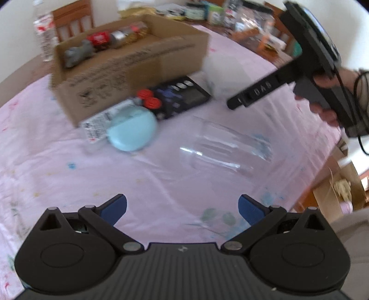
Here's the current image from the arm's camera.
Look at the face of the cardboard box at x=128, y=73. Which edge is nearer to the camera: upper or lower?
upper
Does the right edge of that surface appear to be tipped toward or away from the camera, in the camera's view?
away
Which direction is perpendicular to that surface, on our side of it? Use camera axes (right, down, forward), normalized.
x=0.60, y=0.69, z=-0.41
